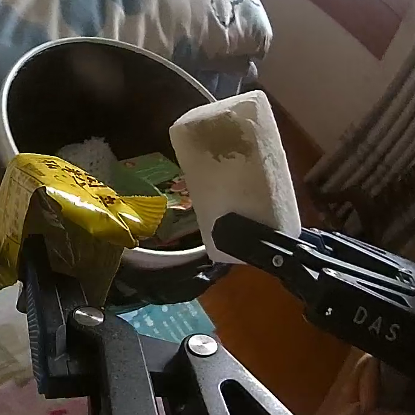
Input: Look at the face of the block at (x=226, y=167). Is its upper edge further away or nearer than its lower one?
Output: Nearer.
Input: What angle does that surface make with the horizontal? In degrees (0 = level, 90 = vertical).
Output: 80°.
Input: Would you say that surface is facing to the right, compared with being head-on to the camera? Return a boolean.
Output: False
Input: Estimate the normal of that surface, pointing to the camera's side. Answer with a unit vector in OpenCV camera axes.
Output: x=-0.28, y=0.47, z=-0.83
